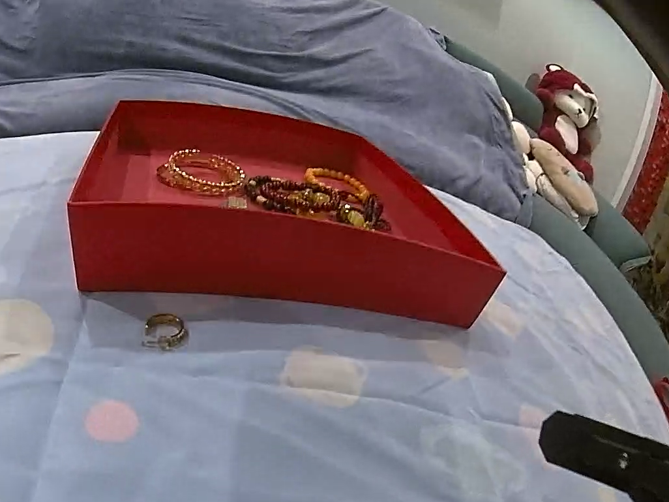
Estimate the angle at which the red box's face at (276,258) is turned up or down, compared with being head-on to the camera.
down by 36 deg
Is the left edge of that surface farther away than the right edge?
no
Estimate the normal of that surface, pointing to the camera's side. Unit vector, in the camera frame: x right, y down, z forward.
[0.29, 0.57, -0.77]
